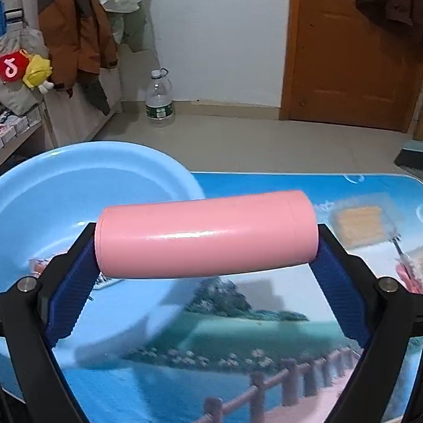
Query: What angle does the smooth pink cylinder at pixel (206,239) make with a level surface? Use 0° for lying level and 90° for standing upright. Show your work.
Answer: Ends: right (317,225); left (94,243)
Axis, left to right (right, down, forward): (1.00, -0.08, 0.02)
Up: (-0.01, -0.71, -0.70)
Result: 2°.
